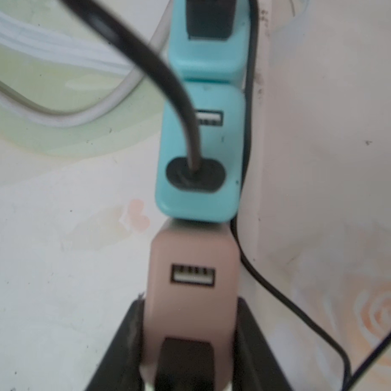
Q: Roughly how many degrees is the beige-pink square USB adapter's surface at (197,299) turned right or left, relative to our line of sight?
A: 0°.
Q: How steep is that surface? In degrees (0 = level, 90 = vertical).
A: 9°.
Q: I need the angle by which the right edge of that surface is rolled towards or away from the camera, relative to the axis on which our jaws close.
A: 1° towards.
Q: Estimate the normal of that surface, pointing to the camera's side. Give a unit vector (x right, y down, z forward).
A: [0.00, -0.13, -0.99]
